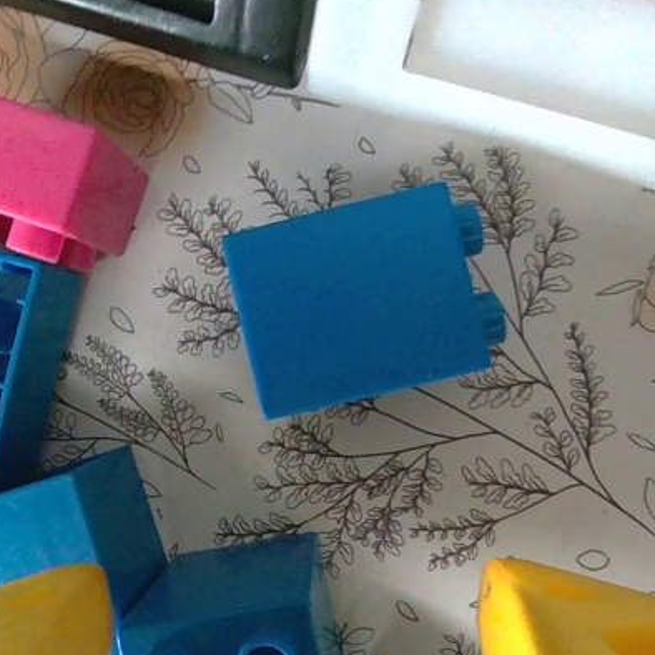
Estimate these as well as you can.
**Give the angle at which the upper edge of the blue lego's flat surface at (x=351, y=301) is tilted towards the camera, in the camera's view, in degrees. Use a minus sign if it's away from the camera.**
-4

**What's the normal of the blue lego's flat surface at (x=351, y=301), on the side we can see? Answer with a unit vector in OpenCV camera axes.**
[-0.02, -0.02, -1.00]

